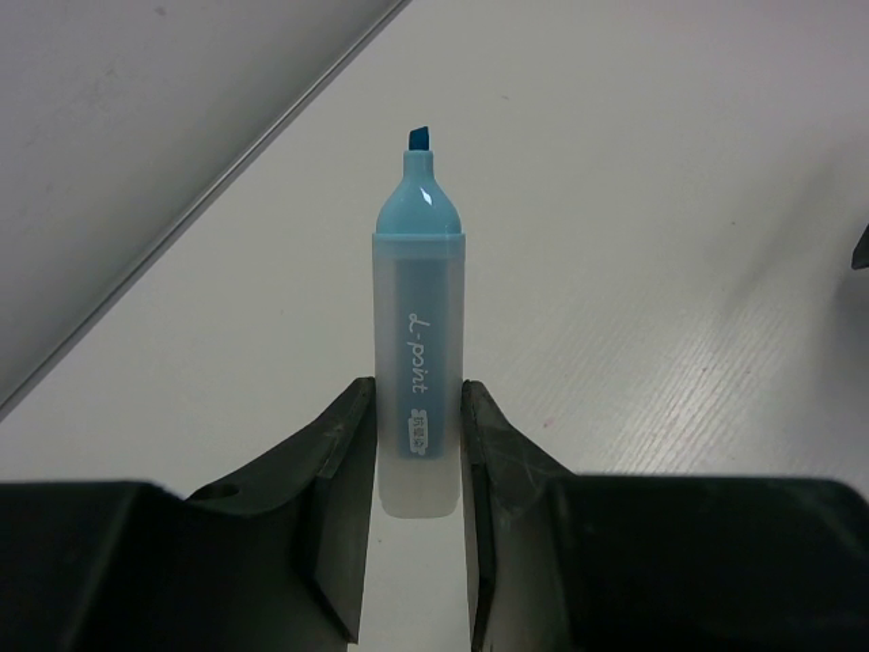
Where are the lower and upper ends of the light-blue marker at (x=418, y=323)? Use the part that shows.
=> (x=417, y=517) and (x=418, y=128)
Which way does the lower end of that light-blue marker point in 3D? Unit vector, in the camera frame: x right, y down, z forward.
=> [-0.01, 0.97, 0.25]
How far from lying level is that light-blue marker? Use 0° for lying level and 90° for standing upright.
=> 41 degrees.
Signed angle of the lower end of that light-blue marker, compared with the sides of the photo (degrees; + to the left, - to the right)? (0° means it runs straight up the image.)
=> 0
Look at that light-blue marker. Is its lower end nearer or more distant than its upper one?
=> More distant.
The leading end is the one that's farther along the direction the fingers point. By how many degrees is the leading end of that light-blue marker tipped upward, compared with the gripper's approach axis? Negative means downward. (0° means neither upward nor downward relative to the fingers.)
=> 55
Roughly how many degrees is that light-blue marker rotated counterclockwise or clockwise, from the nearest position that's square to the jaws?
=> CW by 2 degrees.
